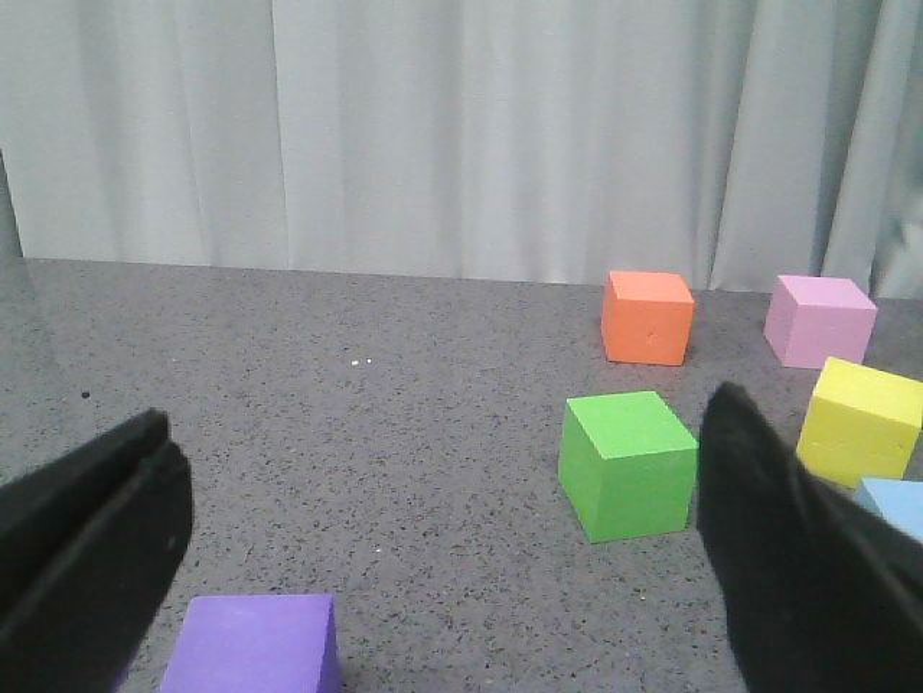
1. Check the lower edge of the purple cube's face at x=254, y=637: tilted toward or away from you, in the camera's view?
toward
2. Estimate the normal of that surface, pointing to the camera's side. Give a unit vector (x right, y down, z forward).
x=0.03, y=-0.87, z=-0.49
